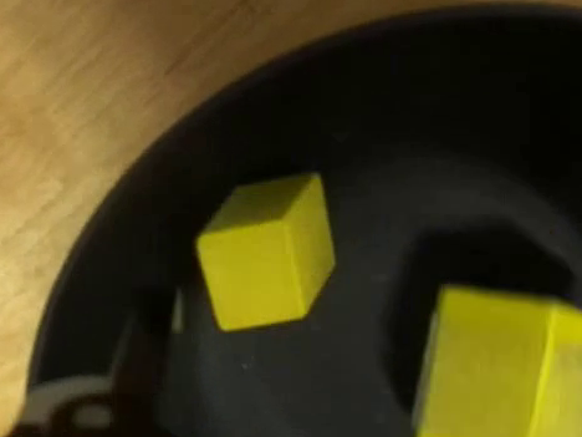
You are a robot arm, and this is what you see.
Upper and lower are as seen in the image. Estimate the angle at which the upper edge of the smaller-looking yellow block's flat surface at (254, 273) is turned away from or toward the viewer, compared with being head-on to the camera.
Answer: toward the viewer by 22°
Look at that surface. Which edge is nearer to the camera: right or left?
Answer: the right edge
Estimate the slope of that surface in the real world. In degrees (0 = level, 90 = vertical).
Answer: 9°
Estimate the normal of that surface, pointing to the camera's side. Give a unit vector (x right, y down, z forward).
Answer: (-0.11, 0.32, -0.94)
